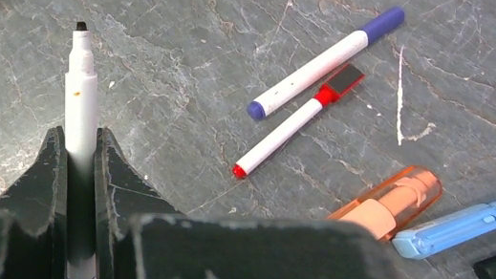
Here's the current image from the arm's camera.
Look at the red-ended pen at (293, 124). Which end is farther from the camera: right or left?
the right end

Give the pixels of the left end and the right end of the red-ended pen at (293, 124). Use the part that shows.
(234, 174) and (357, 69)

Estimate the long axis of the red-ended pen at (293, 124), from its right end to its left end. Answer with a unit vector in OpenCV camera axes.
[-0.72, 0.65, -0.24]

